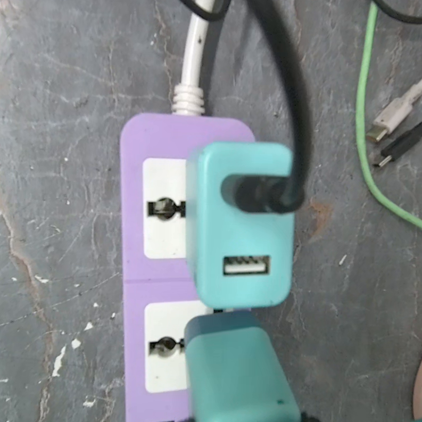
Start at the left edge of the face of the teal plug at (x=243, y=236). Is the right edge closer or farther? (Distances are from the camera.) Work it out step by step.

Normal (right, down, forward): [0.09, 0.11, -0.99]
Result: farther

